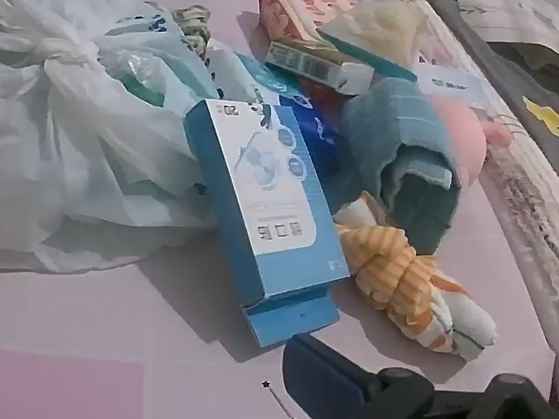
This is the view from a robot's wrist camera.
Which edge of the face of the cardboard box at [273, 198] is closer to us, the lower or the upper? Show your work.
Normal (right, down, forward): x=0.65, y=-0.37, z=-0.67
Result: The lower edge.

